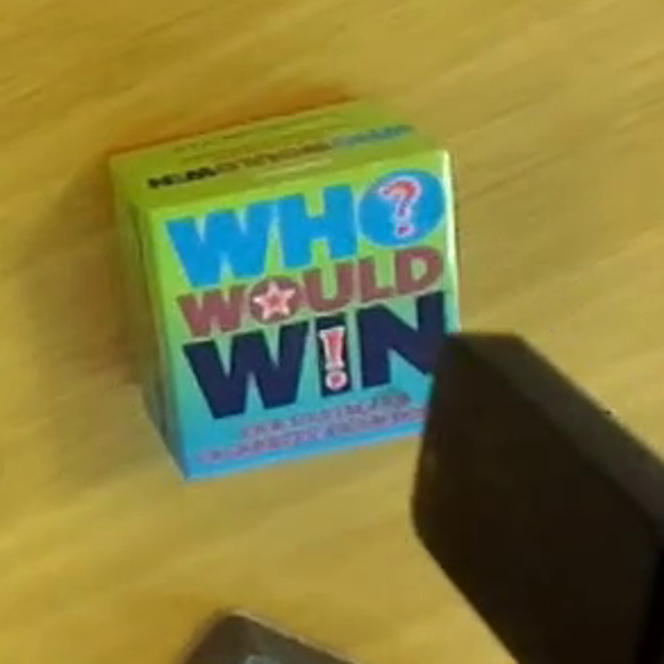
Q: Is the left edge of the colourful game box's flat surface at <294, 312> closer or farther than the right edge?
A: closer
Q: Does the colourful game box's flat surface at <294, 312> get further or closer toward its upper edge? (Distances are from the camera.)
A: closer
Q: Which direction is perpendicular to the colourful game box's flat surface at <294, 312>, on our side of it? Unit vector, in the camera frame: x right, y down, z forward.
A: [0.34, 0.45, -0.83]
